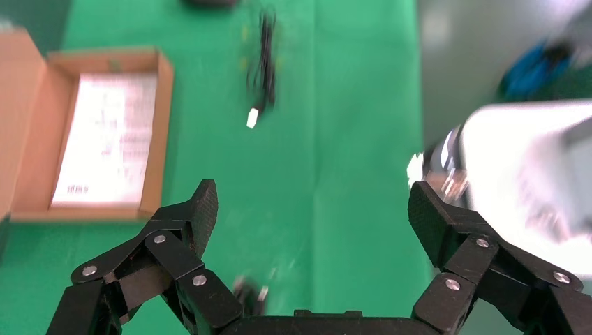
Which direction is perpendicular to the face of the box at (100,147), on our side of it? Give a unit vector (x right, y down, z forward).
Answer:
(-0.06, -0.25, -0.97)
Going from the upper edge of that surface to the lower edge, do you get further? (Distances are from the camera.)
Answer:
No.
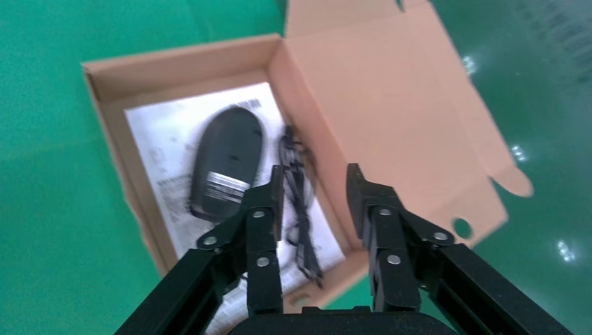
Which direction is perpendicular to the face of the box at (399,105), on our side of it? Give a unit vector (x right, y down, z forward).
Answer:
(0.32, -0.25, -0.91)
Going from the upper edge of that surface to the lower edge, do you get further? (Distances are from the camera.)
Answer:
No.
